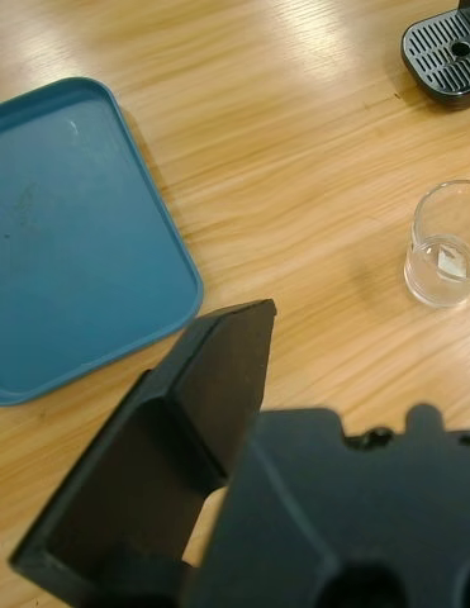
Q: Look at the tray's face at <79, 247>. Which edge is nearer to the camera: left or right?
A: right
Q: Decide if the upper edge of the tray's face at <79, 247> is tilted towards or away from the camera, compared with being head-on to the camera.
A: away
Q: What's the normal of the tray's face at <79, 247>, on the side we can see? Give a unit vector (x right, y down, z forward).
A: (-0.30, -0.25, -0.92)
